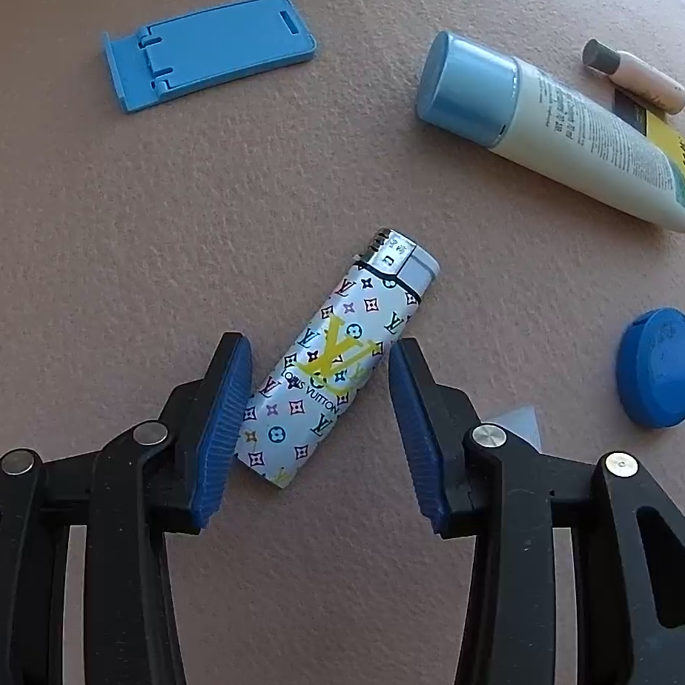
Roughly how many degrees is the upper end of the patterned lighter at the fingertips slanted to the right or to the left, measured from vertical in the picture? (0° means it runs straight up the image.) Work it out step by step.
Ends: upper (x=409, y=239); lower (x=253, y=470)
Result: Right by 34°.

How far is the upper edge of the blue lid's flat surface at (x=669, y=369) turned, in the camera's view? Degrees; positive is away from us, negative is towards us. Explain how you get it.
Normal (right, down, forward): [0.20, -0.09, -0.98]
Result: 7

